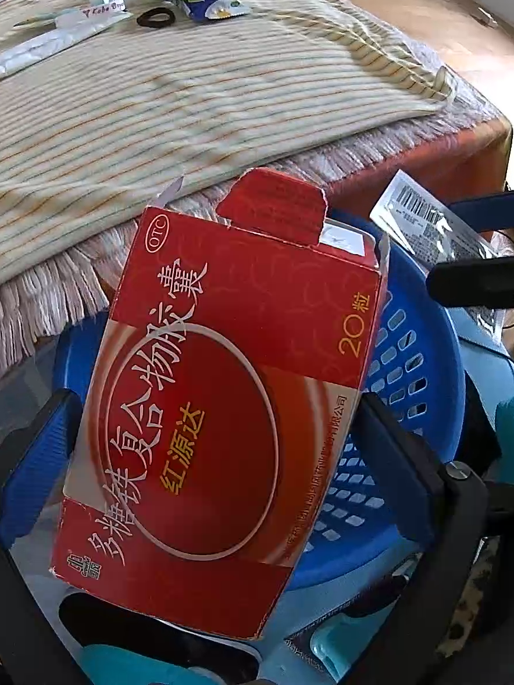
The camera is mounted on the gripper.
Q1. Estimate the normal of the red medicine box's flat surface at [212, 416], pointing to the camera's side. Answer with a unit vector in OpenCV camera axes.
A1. x=0.07, y=-0.05, z=-1.00

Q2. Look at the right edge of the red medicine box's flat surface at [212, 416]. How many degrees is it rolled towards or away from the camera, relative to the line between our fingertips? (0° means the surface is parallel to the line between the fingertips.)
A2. 4 deg towards

